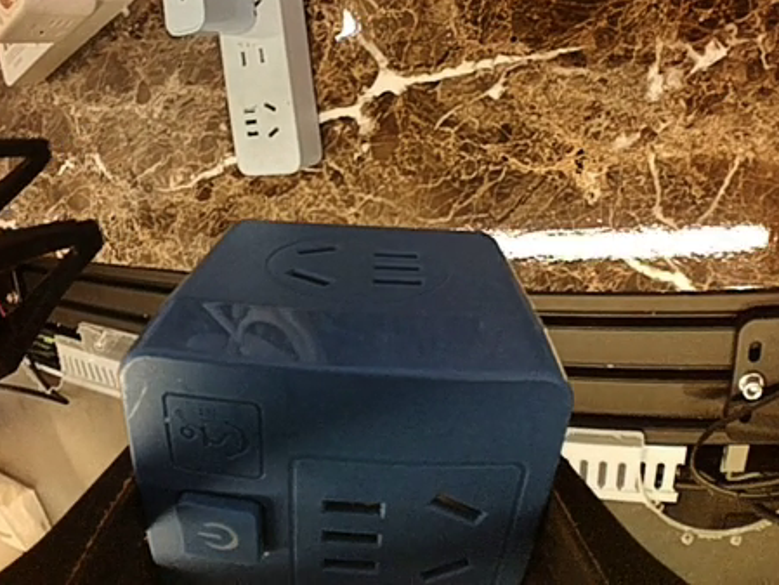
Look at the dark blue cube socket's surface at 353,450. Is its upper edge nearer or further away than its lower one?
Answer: Nearer
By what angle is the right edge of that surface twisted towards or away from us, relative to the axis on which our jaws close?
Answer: 4° towards us
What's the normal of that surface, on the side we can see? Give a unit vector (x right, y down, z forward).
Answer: x=0.01, y=0.37, z=-0.93
